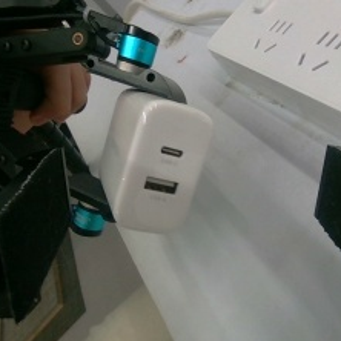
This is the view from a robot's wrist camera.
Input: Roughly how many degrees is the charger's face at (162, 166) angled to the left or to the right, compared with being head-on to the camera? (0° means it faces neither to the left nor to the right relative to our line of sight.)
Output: right by 12 degrees
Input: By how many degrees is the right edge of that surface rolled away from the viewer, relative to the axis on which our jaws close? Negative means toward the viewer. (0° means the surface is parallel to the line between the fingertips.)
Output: 12
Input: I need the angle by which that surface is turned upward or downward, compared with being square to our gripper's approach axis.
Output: 0 degrees
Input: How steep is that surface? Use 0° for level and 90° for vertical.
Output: 75 degrees
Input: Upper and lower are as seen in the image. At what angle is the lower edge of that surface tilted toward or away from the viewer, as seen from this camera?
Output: away by 15 degrees
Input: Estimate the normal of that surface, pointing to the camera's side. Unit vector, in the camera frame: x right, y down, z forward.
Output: (0.23, 0.27, -0.94)
